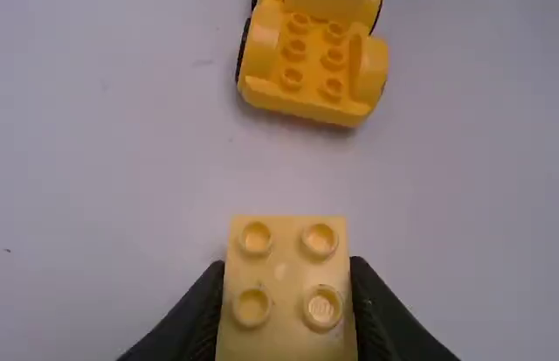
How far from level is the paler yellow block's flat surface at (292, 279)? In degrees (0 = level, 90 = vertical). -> 11 degrees
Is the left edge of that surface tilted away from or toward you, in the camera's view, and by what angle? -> 3 degrees toward
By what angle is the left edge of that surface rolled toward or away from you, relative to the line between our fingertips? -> 3 degrees toward
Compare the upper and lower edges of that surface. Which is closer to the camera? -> lower
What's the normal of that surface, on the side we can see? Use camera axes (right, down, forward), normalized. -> (0.02, -0.45, -0.89)
